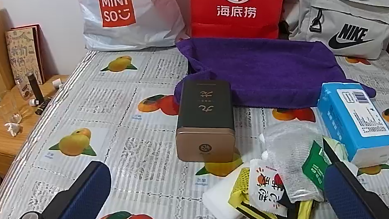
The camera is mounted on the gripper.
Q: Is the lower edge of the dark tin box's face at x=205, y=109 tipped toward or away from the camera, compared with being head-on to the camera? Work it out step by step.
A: Normal (right, down, forward): [-0.02, -0.74, -0.67]
Result: toward
